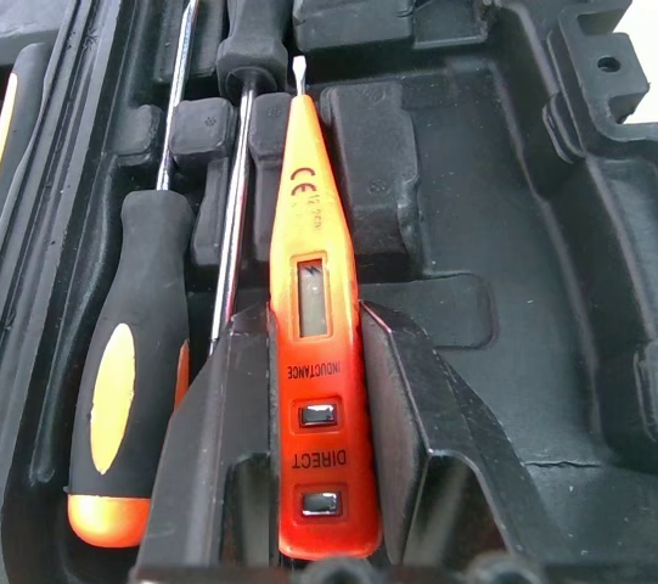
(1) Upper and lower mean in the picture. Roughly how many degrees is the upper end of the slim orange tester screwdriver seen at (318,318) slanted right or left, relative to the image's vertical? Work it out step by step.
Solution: Ends: upper (301,90); lower (334,558)
Result: 4 degrees left
